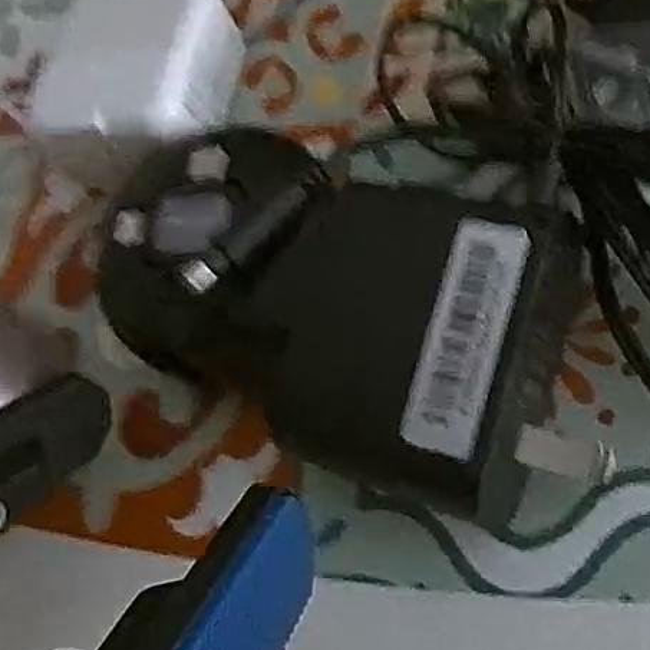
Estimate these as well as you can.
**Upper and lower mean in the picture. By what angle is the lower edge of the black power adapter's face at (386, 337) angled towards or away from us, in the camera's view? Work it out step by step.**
Normal (right, down, forward): [-0.46, -0.23, -0.86]
Result: 13 degrees towards us

